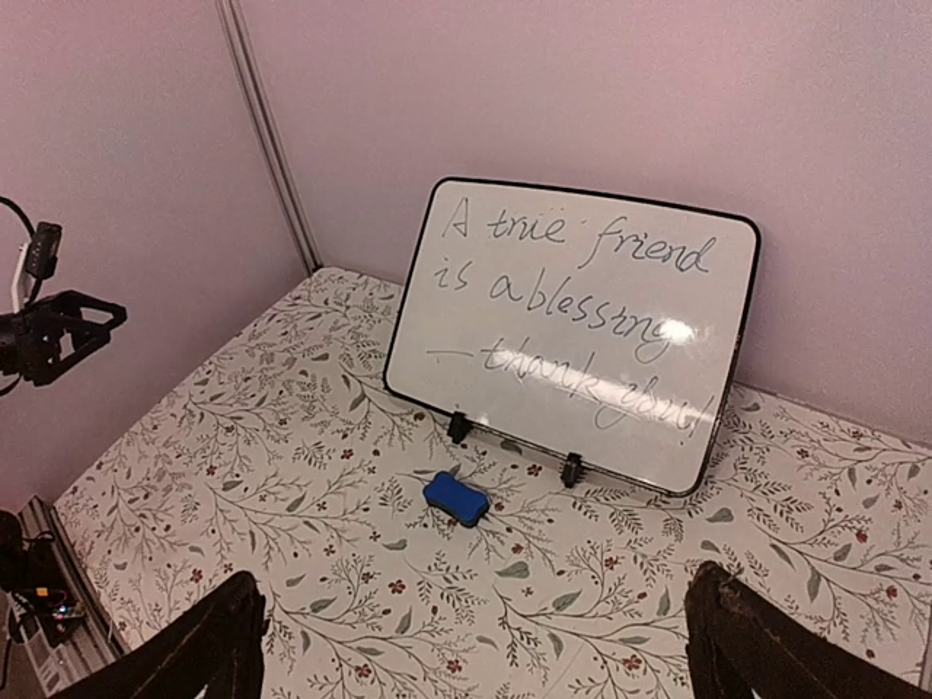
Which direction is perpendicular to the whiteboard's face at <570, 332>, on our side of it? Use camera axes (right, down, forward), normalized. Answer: x=-0.50, y=-0.09, z=-0.86
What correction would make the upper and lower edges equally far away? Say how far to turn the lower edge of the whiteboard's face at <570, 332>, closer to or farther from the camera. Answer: turn it 7° farther from the camera
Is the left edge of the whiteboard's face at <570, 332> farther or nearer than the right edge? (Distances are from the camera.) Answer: farther
